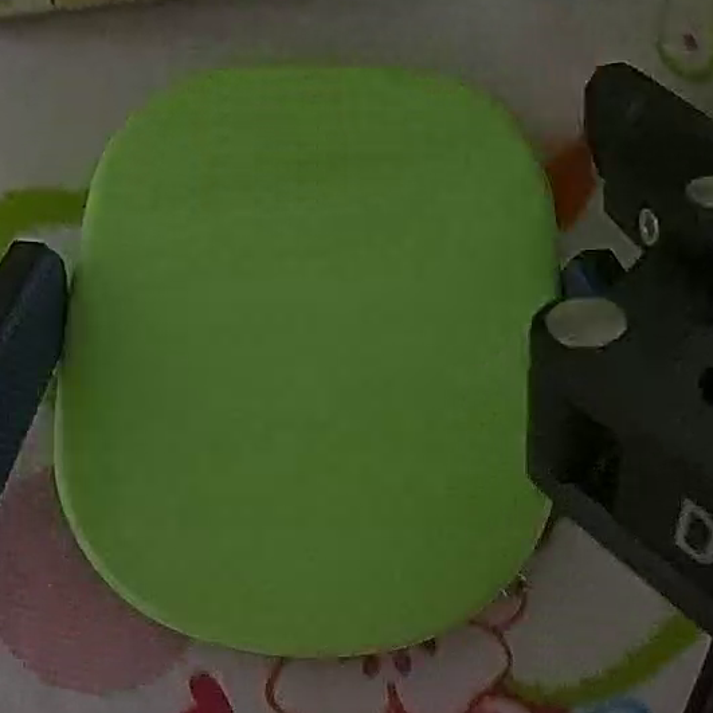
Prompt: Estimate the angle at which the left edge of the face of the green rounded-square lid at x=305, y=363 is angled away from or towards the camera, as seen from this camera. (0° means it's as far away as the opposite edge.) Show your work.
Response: Normal (right, down, forward): [0.00, -0.11, -0.99]
Result: Away by 3°.

